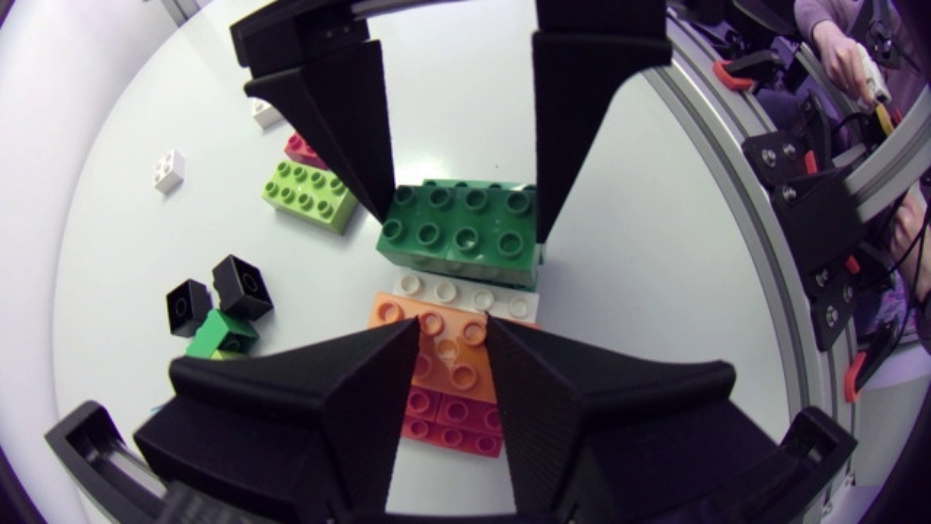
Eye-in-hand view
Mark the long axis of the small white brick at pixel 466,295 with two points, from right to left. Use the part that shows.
537,309 and 395,279

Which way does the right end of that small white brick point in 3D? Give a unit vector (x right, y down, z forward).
x=0.98, y=0.20, z=-0.10

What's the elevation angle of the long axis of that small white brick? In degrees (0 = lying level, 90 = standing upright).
1°

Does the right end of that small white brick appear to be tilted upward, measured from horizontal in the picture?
Nope

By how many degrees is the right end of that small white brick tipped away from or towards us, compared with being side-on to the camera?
4° towards us

